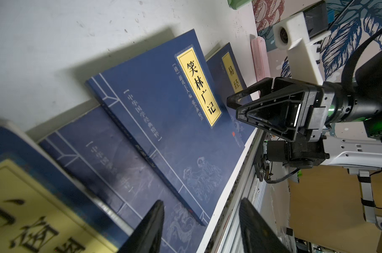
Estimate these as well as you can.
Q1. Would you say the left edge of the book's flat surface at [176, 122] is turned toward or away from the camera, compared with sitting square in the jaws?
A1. toward the camera

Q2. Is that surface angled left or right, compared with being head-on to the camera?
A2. right

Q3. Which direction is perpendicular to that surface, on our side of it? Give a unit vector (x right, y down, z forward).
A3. [0.70, -0.04, -0.71]

